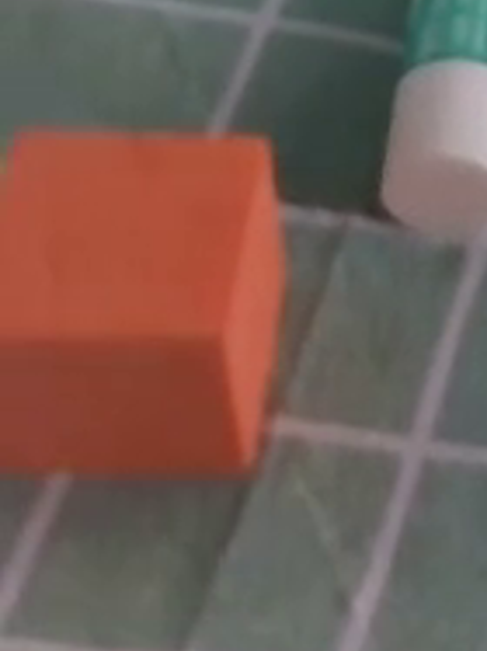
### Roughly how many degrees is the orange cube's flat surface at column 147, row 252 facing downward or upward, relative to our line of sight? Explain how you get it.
Normal (right, down, forward): (-0.08, -0.55, -0.83)
Result: Upward by 35 deg

